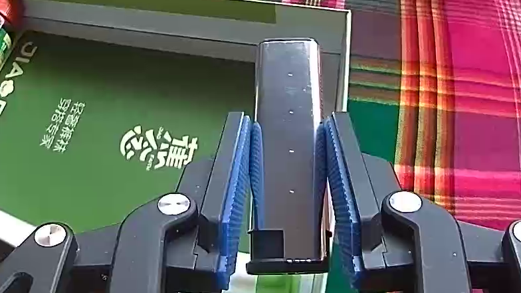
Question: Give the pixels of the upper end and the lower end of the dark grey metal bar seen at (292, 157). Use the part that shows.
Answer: (289, 39) and (294, 274)

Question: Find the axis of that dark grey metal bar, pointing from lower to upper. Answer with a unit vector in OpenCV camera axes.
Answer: x=0.02, y=-0.92, z=0.40

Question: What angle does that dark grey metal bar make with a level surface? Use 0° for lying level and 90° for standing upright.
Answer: 2 degrees

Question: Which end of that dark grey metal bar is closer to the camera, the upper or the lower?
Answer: the lower end

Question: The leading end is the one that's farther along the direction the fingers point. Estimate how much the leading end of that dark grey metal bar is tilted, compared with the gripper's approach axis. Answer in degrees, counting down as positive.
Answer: -34

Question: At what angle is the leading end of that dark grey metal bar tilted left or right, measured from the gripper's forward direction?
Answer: 1 degree left

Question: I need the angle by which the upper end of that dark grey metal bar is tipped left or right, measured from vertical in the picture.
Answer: 1 degree left

